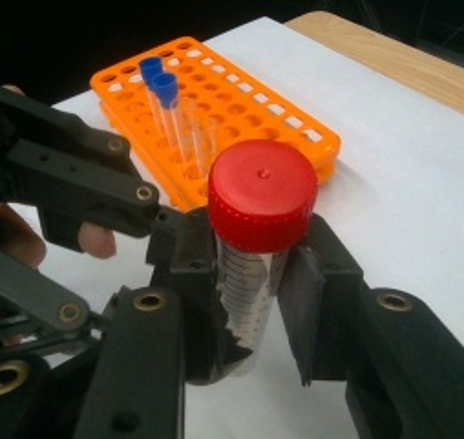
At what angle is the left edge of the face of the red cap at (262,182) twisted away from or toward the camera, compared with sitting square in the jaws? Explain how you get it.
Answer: Normal (right, down, forward): (0.07, -0.59, -0.80)
Line between the fingertips: (1.00, 0.01, 0.06)
Result: Toward by 1 deg.
